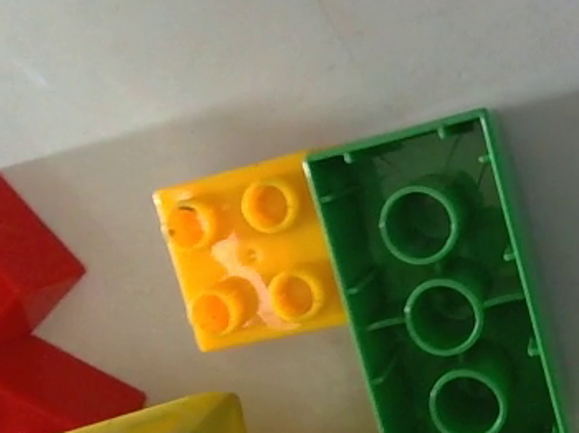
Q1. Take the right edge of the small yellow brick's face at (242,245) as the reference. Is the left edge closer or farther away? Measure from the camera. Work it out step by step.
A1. Normal (right, down, forward): x=-0.39, y=0.18, z=-0.90
Result: farther away

